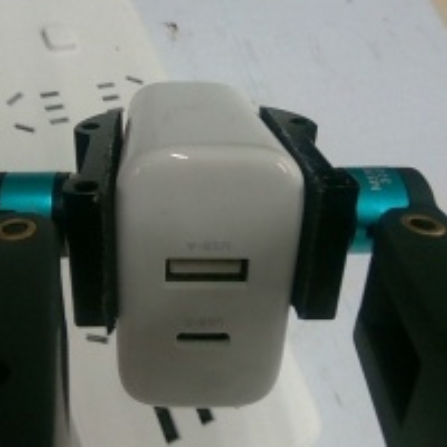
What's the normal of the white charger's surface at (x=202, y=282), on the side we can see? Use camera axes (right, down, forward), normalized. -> (0.13, 0.41, -0.90)
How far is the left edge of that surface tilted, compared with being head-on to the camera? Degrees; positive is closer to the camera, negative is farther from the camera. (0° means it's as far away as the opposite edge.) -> 6
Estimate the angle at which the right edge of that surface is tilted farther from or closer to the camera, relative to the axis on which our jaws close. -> closer to the camera by 1 deg
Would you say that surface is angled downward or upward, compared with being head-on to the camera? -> downward
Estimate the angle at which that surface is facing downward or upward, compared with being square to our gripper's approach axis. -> downward by 2 deg
